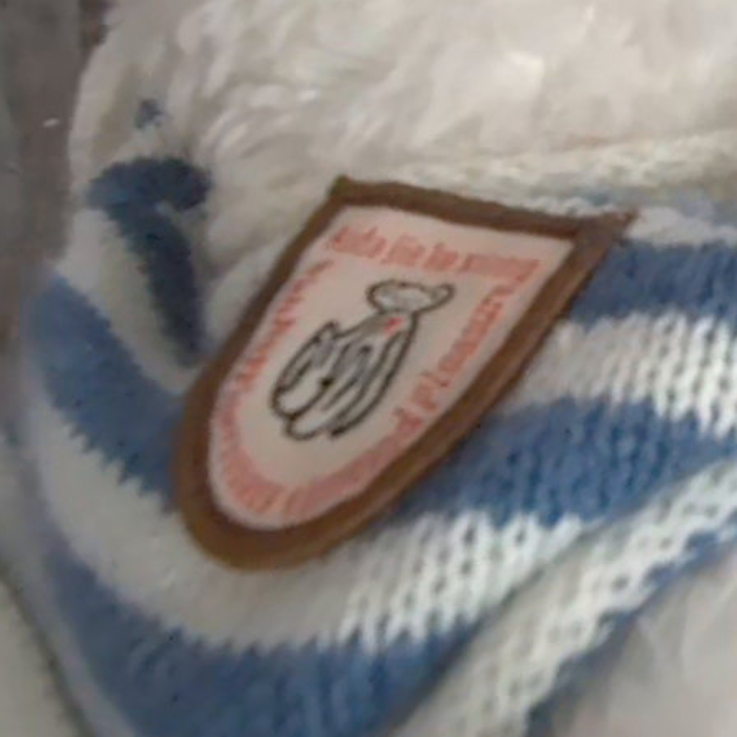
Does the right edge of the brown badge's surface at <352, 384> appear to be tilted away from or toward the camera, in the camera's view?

Toward

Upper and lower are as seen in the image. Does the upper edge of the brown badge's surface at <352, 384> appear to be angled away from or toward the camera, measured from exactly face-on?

Away

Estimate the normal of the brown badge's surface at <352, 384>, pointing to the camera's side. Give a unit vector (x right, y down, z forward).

[-0.51, -0.58, -0.63]

